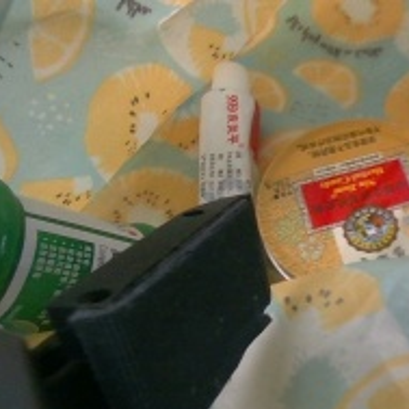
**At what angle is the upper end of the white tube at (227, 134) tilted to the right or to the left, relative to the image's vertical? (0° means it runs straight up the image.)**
right by 2 degrees

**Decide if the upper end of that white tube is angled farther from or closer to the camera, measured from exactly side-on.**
farther

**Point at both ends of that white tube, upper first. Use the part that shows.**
(230, 61) and (225, 204)

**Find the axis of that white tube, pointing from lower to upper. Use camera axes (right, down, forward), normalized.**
[0.06, -0.87, 0.49]

